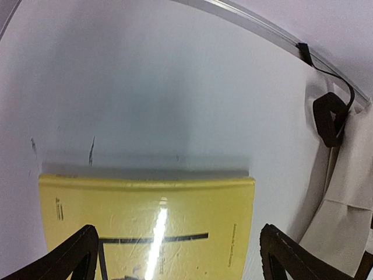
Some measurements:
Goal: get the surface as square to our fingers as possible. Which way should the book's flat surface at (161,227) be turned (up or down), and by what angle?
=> turn it 26° down
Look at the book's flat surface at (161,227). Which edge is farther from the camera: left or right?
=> right
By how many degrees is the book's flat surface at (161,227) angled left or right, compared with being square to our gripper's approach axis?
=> 17° right
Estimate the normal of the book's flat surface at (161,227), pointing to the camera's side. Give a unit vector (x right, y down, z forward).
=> (0.28, 0.00, -0.96)
